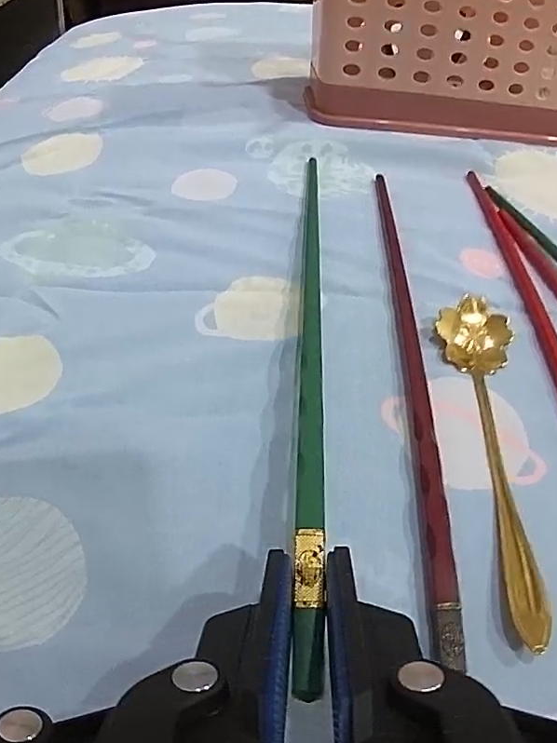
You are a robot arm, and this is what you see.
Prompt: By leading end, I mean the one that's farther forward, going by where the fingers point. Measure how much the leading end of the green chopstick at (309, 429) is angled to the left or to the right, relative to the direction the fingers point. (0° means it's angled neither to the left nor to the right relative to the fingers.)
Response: 1° right

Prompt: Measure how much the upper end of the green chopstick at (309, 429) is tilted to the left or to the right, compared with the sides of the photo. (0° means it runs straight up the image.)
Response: 0°

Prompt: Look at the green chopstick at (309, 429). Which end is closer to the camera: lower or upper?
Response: lower

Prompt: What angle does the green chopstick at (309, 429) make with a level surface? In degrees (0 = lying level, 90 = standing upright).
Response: 6°

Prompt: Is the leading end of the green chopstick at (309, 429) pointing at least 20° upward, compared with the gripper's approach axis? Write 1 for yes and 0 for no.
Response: 1

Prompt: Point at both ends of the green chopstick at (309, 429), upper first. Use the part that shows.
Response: (310, 157) and (309, 700)

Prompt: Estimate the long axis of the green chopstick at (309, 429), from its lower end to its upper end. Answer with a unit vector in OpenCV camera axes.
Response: [0.04, -0.69, 0.72]

